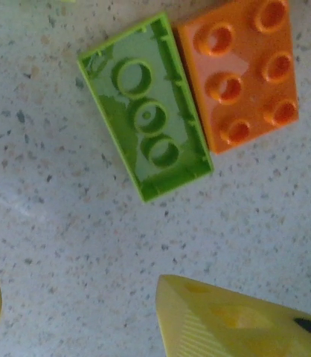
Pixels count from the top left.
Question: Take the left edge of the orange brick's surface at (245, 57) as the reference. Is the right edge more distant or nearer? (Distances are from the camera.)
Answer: More distant.

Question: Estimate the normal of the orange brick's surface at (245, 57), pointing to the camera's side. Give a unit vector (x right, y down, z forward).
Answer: (0.26, 0.44, -0.86)

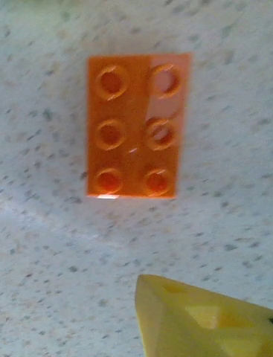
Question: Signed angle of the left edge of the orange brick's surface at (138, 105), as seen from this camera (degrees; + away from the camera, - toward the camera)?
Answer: -7

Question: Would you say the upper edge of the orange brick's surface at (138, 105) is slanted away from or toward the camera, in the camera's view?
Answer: Toward.

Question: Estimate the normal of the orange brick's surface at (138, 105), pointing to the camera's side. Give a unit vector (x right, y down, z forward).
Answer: (0.11, 0.37, -0.92)

